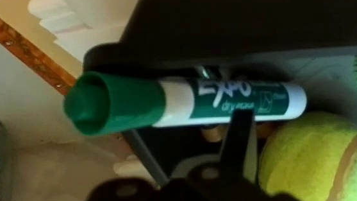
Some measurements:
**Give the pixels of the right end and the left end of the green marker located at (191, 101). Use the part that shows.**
(306, 98) and (64, 105)

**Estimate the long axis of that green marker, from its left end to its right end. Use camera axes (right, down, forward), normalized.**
(0.70, -0.01, 0.71)

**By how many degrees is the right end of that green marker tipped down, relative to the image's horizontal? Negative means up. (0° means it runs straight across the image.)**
-2

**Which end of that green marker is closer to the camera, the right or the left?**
Left

